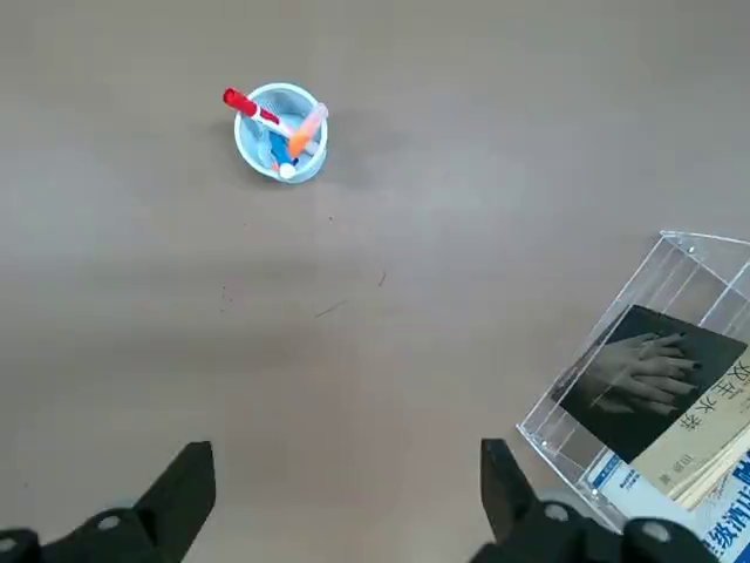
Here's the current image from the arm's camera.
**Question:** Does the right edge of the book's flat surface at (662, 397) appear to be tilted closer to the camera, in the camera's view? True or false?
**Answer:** True.

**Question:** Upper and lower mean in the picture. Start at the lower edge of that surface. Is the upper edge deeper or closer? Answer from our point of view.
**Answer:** Deeper.

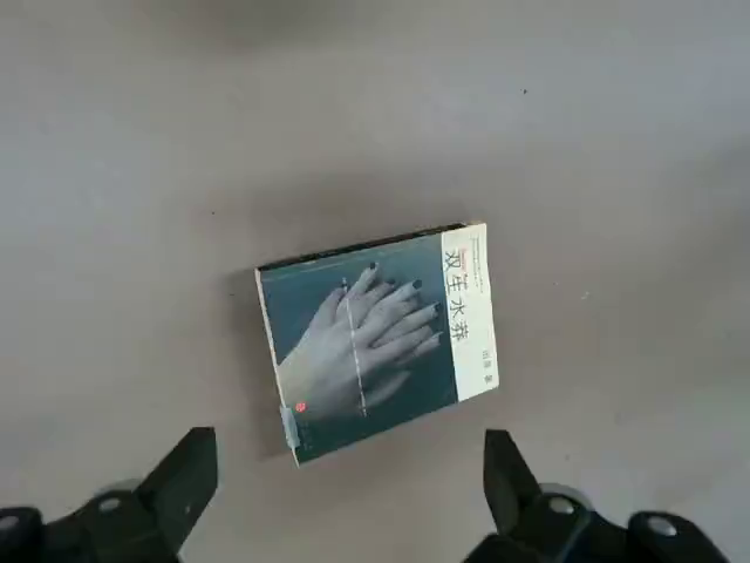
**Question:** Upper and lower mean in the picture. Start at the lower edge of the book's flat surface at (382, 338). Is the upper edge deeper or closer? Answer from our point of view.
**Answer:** Closer.

